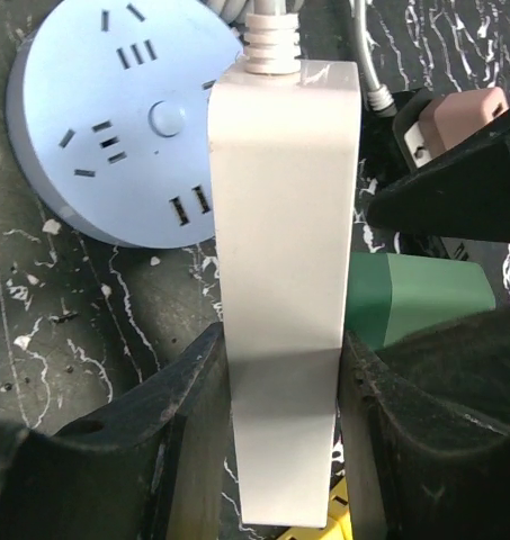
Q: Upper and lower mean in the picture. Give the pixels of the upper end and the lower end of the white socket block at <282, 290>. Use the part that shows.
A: <284, 60> and <280, 526>
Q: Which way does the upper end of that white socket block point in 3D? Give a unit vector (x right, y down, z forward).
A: x=-0.03, y=-0.82, z=-0.57
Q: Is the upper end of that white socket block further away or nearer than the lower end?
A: Nearer
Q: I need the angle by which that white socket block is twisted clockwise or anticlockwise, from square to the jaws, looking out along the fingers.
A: 1 degree clockwise
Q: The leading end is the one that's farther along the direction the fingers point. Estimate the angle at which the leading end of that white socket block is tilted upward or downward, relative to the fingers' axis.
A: 75 degrees up
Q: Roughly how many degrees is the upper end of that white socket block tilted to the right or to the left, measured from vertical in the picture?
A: 1 degree right
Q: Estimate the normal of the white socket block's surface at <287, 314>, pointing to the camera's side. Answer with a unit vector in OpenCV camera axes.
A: x=-0.09, y=0.57, z=-0.82
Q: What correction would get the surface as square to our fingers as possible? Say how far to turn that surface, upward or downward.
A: Turn it 15 degrees down
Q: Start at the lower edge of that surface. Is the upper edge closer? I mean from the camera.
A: Yes
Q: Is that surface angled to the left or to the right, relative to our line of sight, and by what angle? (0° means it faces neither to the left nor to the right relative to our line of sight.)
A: 2 degrees left
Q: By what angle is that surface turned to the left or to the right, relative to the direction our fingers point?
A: 2 degrees left
